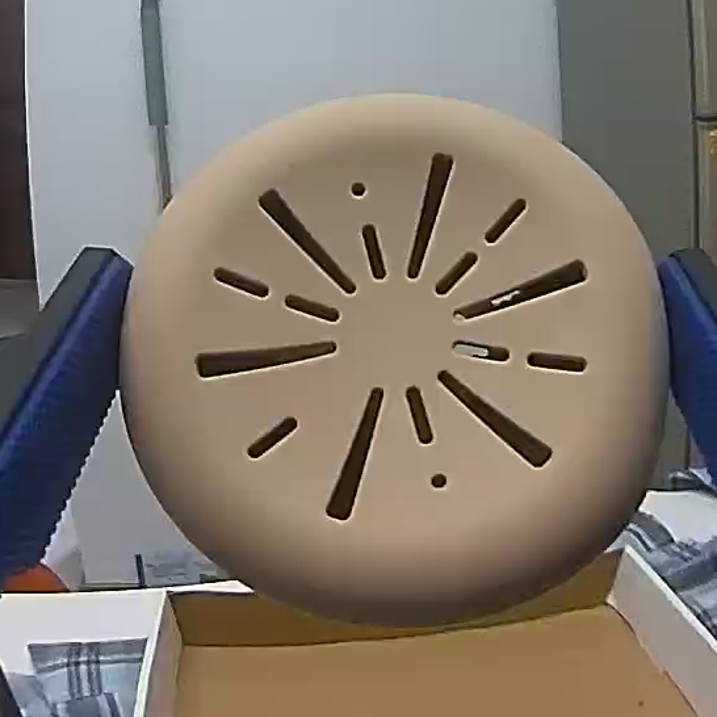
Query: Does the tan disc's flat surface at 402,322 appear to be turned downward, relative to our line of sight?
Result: No.
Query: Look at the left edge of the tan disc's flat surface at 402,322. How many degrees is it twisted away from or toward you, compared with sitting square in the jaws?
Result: 1 deg away from me.
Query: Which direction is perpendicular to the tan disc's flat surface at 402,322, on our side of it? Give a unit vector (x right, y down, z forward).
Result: x=-0.04, y=-0.24, z=-0.97
